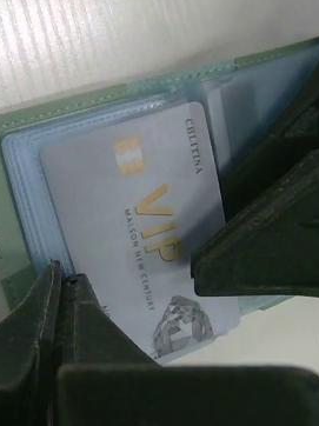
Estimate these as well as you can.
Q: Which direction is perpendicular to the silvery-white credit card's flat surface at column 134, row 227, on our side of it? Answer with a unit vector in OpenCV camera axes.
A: (0.39, 0.18, -0.90)
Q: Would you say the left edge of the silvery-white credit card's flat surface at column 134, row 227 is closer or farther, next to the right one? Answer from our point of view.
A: closer
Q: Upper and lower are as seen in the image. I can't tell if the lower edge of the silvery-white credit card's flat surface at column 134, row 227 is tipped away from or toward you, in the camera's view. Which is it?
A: away
